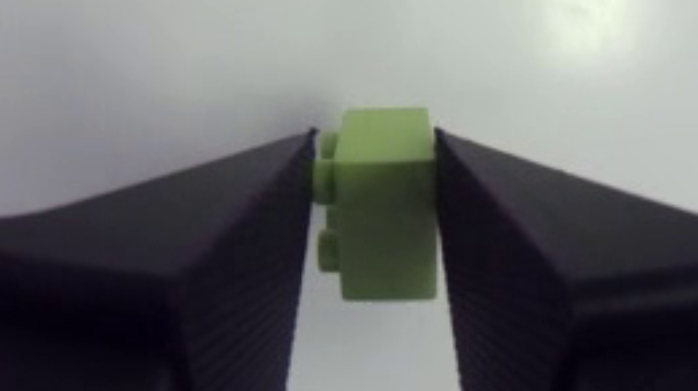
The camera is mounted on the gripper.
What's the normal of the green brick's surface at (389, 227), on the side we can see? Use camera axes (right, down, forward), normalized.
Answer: x=-0.03, y=0.53, z=-0.85
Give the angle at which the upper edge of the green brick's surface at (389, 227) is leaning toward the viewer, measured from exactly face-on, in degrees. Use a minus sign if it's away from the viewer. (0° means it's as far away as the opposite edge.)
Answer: 35
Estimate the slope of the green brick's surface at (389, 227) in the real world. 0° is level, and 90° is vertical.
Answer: 16°
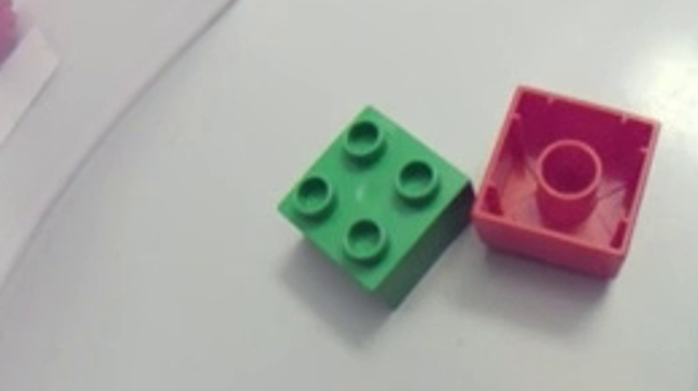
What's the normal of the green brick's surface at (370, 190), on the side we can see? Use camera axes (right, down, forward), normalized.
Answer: x=-0.30, y=-0.34, z=-0.89
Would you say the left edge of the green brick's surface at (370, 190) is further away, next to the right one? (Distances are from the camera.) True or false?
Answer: true
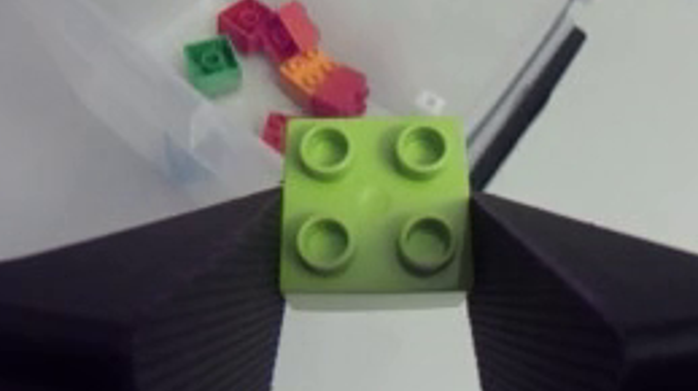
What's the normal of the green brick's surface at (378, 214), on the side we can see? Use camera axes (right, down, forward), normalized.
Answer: x=-0.05, y=-0.16, z=-0.99
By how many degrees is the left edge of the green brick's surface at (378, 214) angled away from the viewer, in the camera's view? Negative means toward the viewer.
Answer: 0
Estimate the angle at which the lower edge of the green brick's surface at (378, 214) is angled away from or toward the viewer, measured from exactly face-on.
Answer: 8° toward
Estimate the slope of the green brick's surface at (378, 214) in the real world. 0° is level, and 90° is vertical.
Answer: 20°
